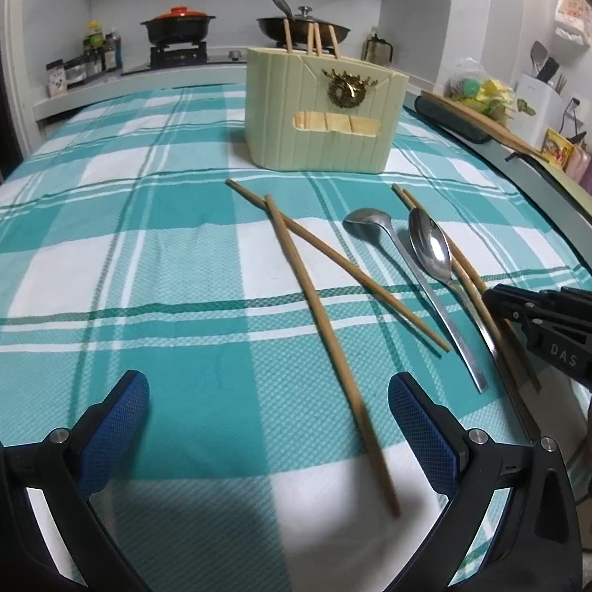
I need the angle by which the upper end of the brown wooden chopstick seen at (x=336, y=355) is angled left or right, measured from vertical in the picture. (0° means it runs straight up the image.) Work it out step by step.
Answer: Ends: upper (x=265, y=196); lower (x=398, y=515)
Result: 23° left
